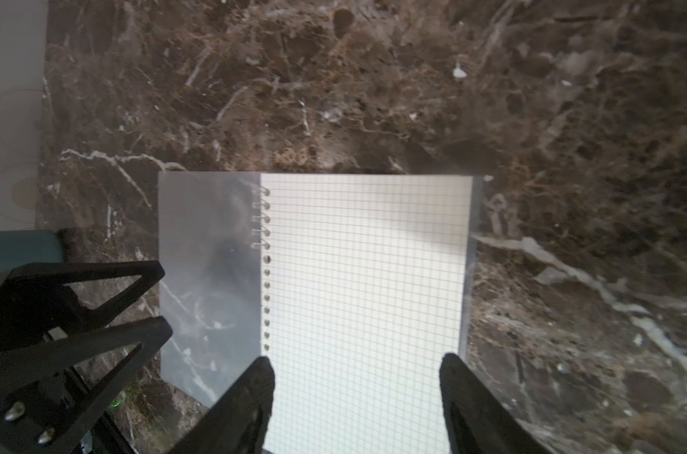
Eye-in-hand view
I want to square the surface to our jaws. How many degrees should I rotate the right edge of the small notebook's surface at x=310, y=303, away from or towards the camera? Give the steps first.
Normal (right, down, forward): x=-0.46, y=0.06, z=-0.89
Line between the fingertips: x=1.00, y=0.01, z=-0.05
Result: turn it 24° away from the camera
